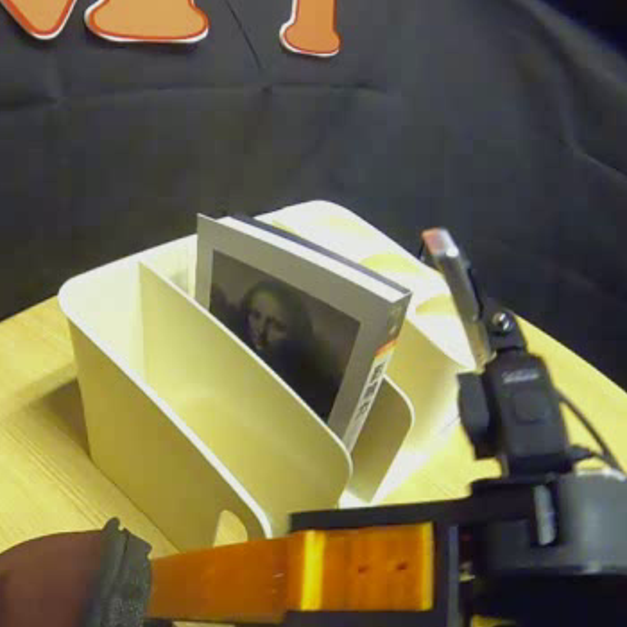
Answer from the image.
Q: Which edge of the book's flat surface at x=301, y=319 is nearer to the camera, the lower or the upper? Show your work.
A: Normal (right, down, forward): [-0.59, 0.25, -0.77]
Result: the upper edge
